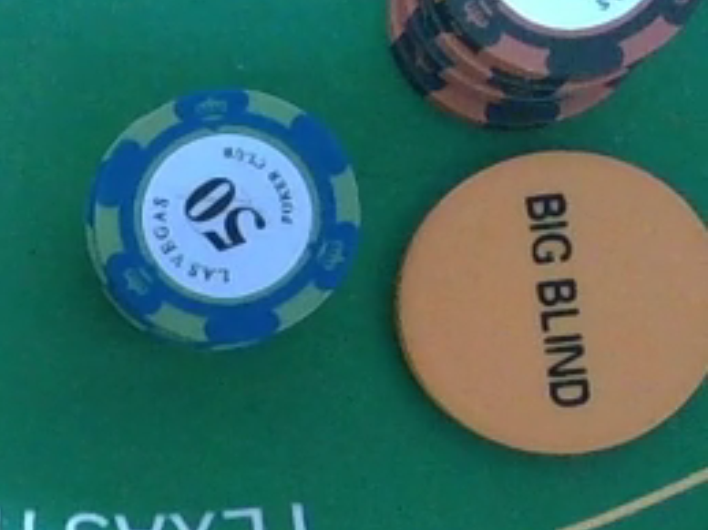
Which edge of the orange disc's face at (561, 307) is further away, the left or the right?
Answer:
Right.
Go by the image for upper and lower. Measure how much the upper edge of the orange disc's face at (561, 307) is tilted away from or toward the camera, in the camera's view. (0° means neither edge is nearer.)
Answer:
7 degrees away.
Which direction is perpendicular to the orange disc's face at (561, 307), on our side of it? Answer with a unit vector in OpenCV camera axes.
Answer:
x=0.30, y=-0.16, z=-0.94
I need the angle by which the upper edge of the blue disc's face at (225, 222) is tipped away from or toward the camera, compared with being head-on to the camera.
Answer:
12 degrees away.
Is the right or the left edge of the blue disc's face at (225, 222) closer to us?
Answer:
Left.
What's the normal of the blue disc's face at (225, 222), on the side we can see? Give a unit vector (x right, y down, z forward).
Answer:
x=0.29, y=-0.17, z=-0.94
